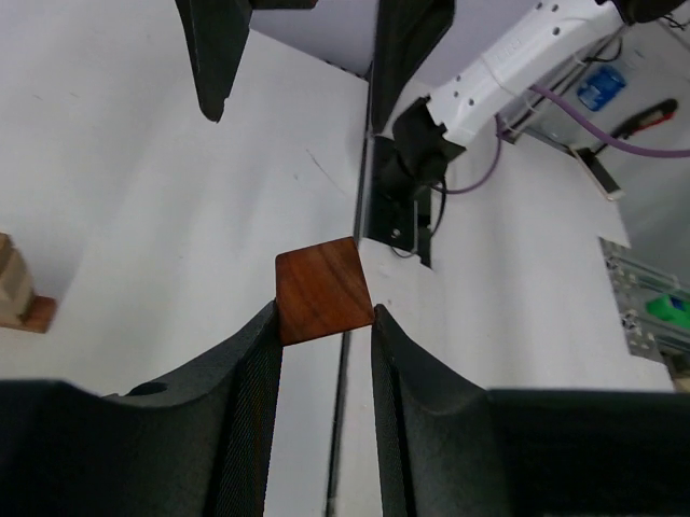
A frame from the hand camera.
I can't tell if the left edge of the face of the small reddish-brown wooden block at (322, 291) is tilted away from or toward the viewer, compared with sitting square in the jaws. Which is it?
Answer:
away
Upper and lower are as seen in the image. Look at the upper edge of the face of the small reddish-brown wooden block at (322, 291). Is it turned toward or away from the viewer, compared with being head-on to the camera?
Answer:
away
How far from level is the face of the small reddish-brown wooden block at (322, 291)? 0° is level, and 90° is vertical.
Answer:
37°
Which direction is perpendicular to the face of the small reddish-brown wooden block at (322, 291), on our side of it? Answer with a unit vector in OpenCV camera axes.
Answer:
(-0.16, -0.71, -0.69)
